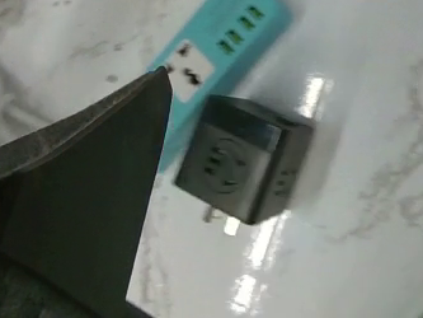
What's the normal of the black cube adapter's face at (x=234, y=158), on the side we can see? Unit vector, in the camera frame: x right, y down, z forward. (-0.47, 0.04, -0.88)
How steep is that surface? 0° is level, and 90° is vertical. 0°
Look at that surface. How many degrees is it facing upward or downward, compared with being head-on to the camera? 2° downward
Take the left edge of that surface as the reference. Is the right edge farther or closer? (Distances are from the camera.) Closer
